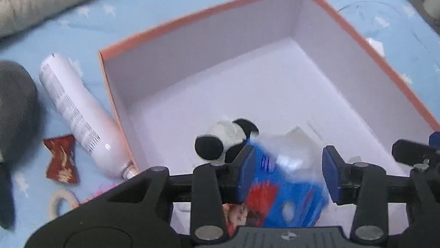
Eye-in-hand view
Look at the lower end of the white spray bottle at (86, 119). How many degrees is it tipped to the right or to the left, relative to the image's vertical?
33 degrees right.
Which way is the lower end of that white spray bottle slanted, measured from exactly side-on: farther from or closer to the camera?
Closer.
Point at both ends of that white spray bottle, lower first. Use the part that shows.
(131, 179) and (50, 54)
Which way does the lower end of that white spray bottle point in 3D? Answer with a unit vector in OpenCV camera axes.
x=0.71, y=0.66, z=-0.23
